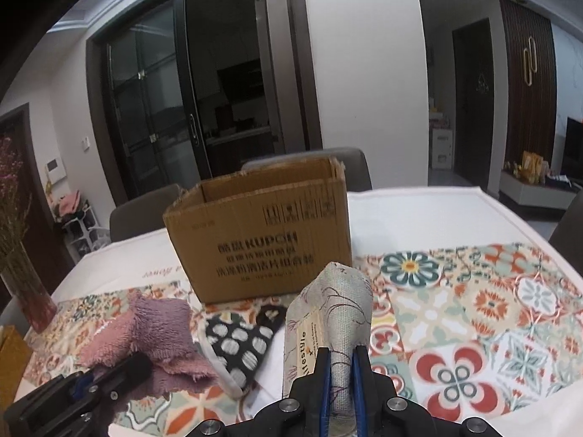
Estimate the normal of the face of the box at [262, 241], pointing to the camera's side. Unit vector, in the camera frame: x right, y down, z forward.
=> x=-0.07, y=0.42, z=-0.91
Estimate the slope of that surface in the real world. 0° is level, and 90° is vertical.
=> 90 deg.
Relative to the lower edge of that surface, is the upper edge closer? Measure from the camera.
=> Yes.
